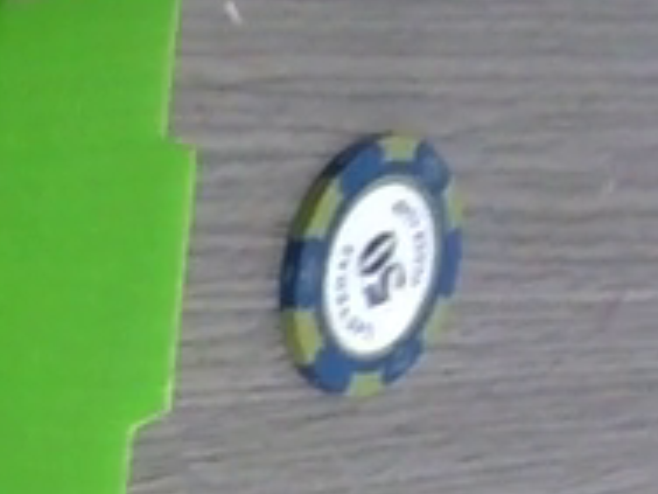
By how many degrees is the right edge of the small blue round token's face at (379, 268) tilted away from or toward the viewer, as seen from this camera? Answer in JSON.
{"direction": "away", "degrees": 58}

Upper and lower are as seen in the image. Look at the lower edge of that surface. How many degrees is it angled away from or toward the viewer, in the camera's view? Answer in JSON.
{"direction": "away", "degrees": 4}

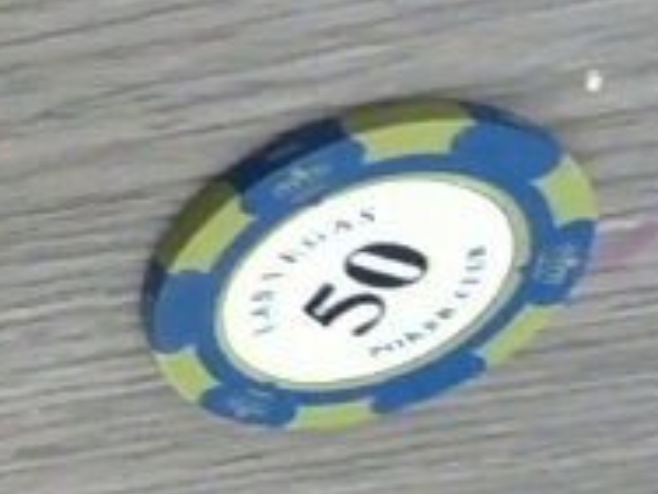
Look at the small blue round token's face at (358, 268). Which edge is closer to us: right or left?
left

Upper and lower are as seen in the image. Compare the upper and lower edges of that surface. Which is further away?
lower

